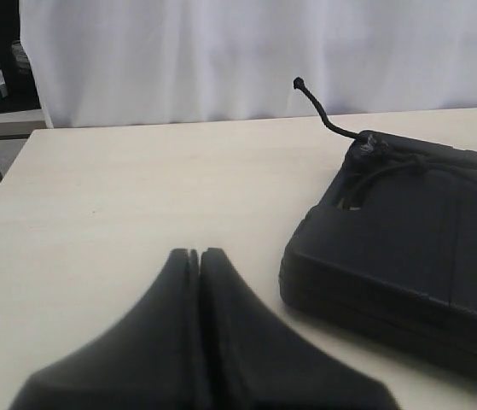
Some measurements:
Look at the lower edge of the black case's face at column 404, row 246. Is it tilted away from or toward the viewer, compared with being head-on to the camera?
Toward.
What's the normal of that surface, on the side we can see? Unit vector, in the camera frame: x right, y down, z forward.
(0.01, -0.81, -0.58)
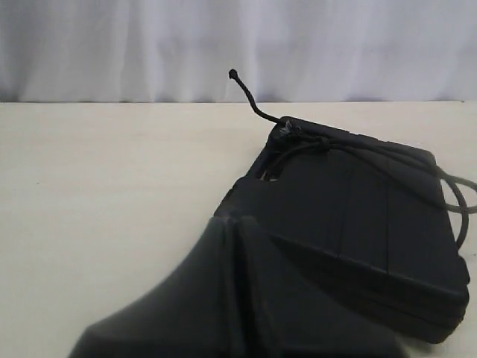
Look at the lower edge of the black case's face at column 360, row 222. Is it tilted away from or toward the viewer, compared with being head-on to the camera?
Toward.
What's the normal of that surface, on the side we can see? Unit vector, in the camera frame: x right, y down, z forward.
(0.09, -0.81, -0.58)
